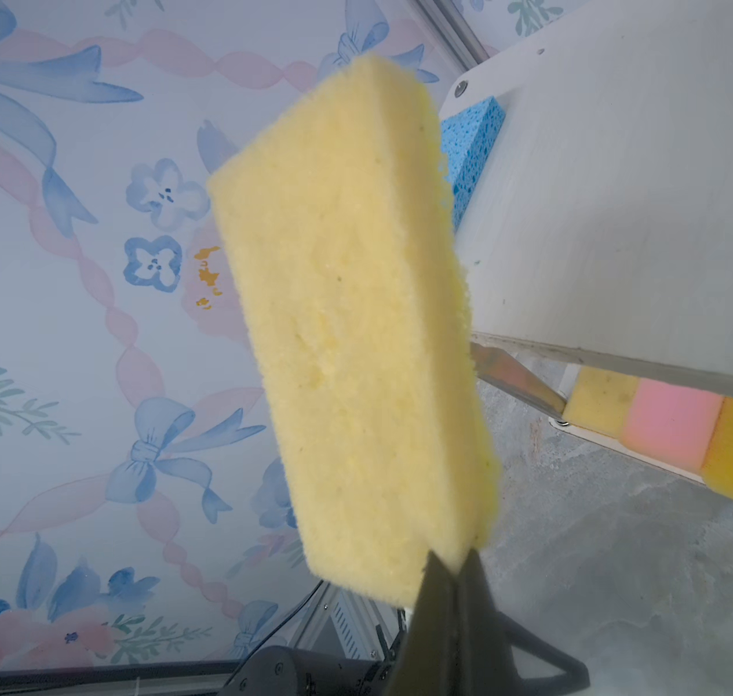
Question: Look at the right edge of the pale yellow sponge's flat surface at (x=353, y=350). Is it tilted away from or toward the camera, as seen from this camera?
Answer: toward

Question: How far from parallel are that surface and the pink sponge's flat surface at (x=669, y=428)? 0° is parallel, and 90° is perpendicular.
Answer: 36°

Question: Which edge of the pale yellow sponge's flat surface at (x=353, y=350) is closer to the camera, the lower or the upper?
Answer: upper

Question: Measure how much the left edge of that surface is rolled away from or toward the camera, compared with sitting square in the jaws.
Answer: 33° away

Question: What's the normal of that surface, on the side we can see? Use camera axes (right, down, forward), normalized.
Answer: (-0.71, 0.19, -0.68)

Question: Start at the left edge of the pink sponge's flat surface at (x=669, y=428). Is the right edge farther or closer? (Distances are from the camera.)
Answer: closer

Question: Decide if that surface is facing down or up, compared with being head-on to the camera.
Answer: up

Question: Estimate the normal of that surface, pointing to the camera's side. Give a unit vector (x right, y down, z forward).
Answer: (-0.80, -0.39, -0.46)

